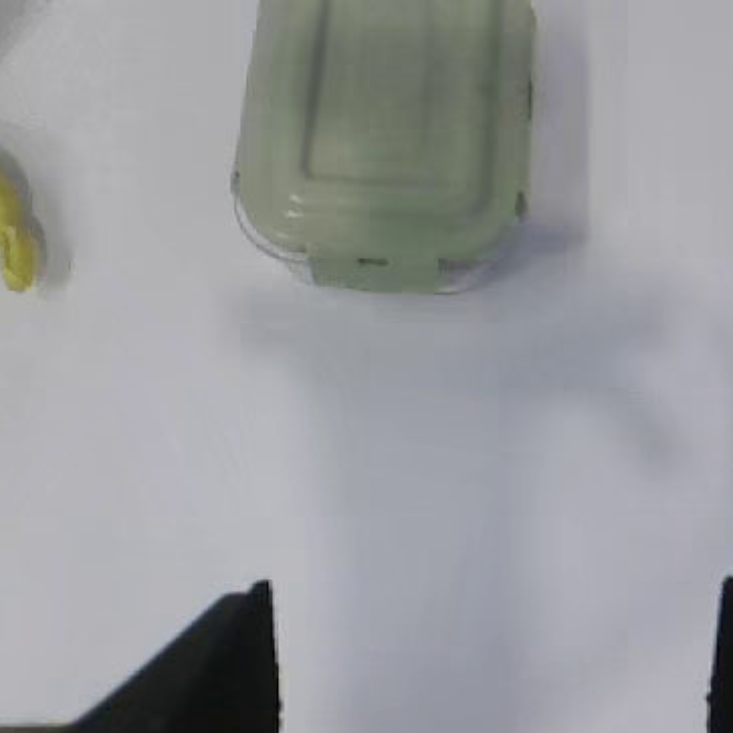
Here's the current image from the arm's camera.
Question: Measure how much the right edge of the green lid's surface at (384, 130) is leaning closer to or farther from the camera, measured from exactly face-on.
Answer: 3° closer.

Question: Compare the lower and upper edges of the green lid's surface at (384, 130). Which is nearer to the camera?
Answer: Lower.

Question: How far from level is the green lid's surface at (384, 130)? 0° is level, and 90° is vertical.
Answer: 2°.

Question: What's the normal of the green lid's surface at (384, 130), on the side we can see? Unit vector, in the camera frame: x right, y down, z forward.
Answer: [-0.07, -0.37, -0.93]

